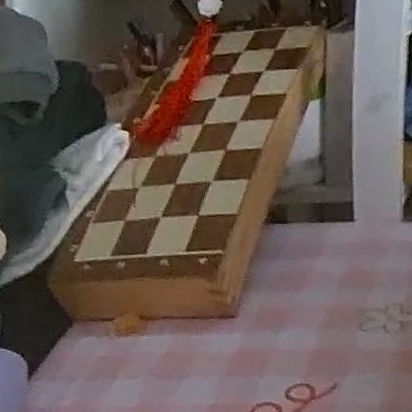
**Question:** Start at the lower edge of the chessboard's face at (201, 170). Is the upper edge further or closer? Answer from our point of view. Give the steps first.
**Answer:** Normal (right, down, forward): [-0.30, -0.69, -0.66]
Result: further

